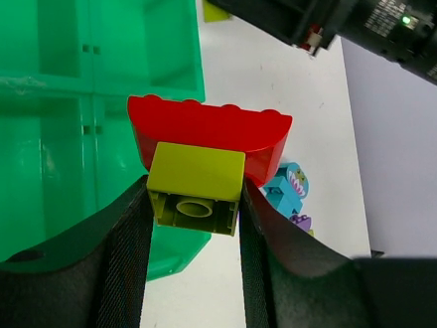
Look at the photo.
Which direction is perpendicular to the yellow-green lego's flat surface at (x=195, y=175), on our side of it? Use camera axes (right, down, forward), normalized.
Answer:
[0.03, -0.42, -0.91]
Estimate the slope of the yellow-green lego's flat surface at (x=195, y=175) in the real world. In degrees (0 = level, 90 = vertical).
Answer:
48 deg.
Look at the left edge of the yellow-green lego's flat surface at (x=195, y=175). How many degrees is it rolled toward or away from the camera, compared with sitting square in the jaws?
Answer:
1 deg toward.
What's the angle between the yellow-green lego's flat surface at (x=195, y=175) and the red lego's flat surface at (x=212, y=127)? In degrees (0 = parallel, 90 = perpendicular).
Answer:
2 deg.
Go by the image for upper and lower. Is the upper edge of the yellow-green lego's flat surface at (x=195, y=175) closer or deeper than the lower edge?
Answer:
Deeper.
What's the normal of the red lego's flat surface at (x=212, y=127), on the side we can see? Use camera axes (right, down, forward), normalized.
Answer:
[0.02, -0.45, -0.89]
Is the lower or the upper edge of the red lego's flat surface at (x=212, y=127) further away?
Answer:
Upper.
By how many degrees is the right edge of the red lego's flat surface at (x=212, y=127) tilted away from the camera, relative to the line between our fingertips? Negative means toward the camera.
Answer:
0
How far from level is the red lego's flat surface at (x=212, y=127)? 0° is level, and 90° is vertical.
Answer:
49 deg.
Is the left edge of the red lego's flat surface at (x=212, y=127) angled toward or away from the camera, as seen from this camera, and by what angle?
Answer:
0 deg.
